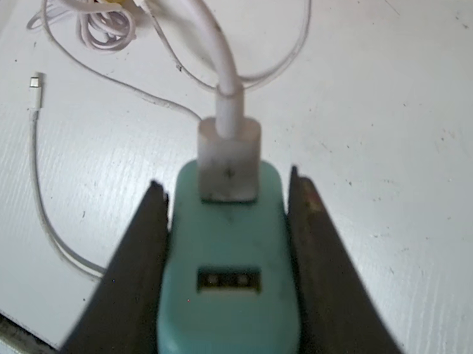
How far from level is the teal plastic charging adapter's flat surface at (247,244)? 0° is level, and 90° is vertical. 60°.
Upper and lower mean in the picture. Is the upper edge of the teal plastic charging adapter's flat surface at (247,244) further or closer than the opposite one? Further.
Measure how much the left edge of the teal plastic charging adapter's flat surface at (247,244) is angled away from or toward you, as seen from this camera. Toward me by 4°.
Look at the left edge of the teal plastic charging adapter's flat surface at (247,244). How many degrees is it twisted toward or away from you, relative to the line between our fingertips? Toward me by 1°.
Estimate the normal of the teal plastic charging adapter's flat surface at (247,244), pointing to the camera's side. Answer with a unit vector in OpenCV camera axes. (0.04, -0.70, -0.71)
